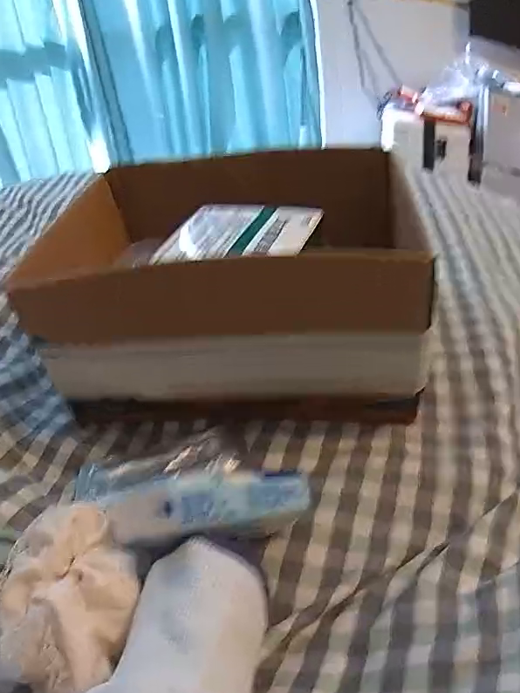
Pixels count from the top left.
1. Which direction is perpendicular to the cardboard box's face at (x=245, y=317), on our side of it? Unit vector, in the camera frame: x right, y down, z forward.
(-0.07, 0.59, -0.80)
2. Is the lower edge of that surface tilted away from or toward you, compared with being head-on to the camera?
Away
